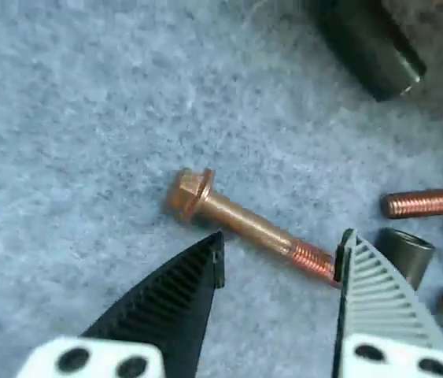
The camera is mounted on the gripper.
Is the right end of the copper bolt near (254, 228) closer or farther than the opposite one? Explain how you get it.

Ends: right (341, 277); left (172, 182)
Axis, left to right (right, down, forward): (0.86, 0.49, 0.15)
Result: farther

